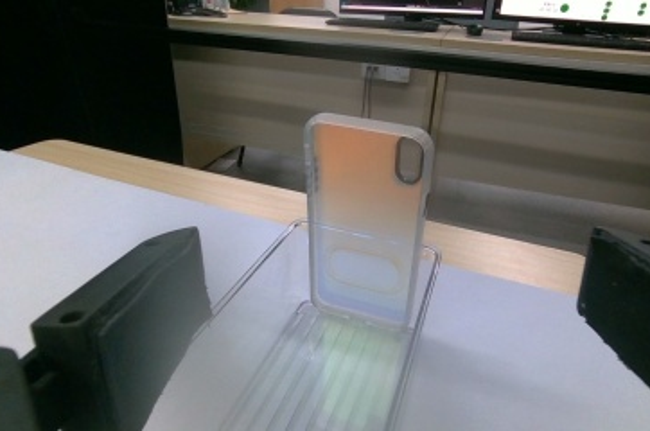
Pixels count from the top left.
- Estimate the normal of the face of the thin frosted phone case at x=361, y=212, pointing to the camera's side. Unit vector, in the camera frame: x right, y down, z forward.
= (-0.36, 0.52, -0.77)
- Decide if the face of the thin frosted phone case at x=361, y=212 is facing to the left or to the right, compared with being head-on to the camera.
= To the left.
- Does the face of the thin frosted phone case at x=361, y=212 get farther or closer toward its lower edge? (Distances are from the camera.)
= Farther.
